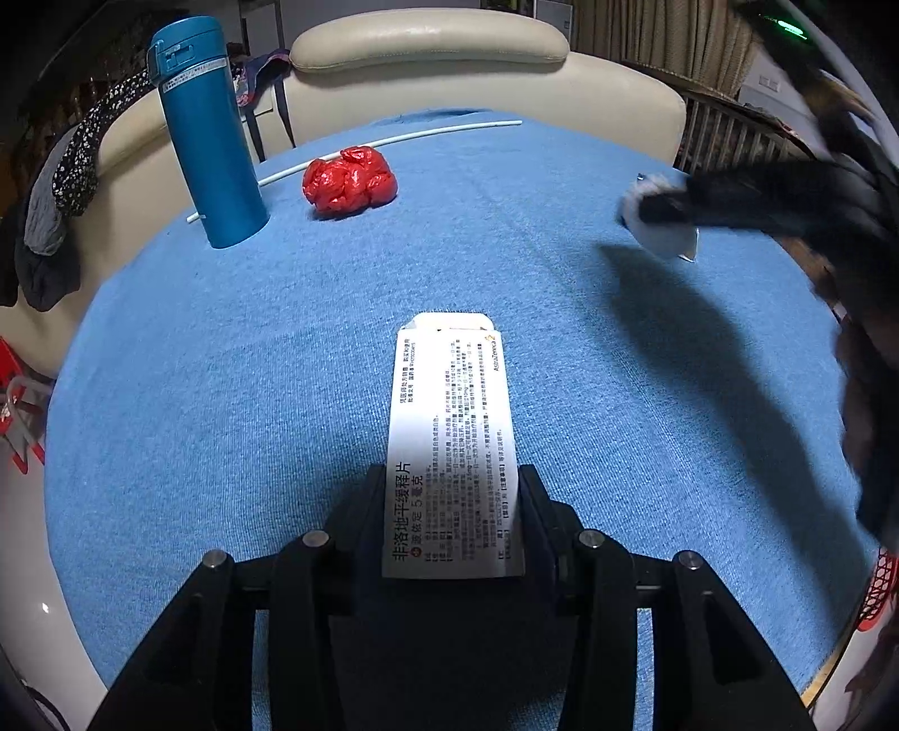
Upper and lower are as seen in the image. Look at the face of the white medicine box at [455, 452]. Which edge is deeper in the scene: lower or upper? The upper edge
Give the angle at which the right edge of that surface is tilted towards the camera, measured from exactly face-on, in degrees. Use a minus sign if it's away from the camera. -2
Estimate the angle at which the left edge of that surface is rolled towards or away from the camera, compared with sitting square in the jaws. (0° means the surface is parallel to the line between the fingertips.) 0 degrees
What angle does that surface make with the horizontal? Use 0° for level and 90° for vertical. 3 degrees
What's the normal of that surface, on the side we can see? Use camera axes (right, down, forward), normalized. (0.01, -0.58, -0.82)
